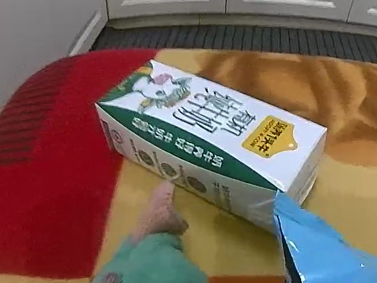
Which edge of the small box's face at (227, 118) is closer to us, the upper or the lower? Lower.
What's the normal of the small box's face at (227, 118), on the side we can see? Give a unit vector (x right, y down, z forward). [-0.09, -0.71, -0.69]
